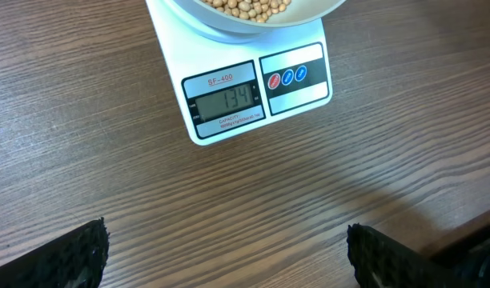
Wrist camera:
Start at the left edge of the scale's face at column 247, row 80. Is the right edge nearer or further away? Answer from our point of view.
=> further away
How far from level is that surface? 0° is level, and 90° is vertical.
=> 6 deg
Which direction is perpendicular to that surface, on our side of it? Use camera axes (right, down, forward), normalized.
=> x=0.33, y=0.21, z=-0.92
